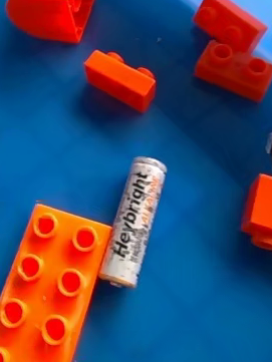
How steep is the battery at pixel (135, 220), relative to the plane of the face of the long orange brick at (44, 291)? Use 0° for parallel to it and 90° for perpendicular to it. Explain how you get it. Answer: Ends: upper (153, 158); lower (116, 285)
Axis, lower to upper (right, down, forward): (0.28, -0.92, 0.27)
Other normal: (0.04, -0.29, -0.96)
Result: 1 degree.
